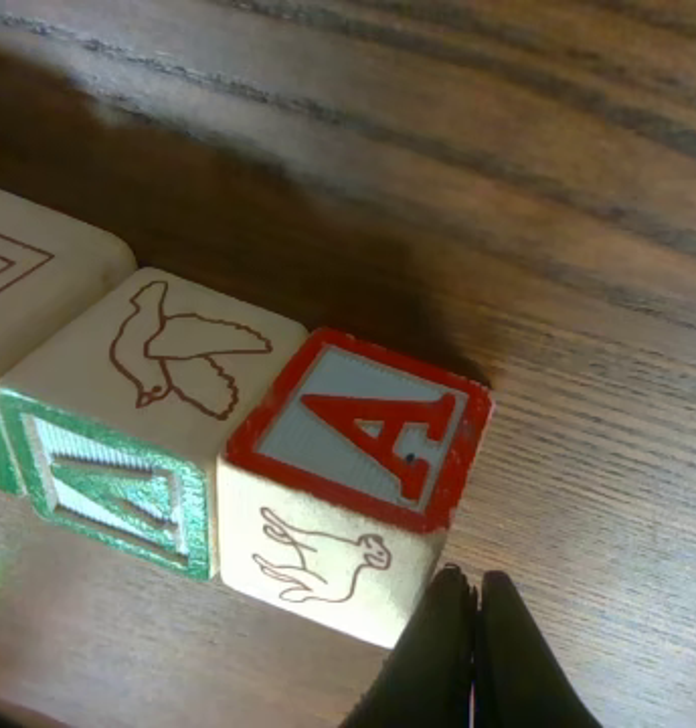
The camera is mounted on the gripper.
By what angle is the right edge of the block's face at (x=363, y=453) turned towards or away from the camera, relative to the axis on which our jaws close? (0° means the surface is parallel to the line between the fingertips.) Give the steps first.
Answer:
Normal (right, down, forward): [0.05, -0.68, -0.73]
Line between the fingertips: [0.98, 0.01, -0.19]
Result: 11 degrees away
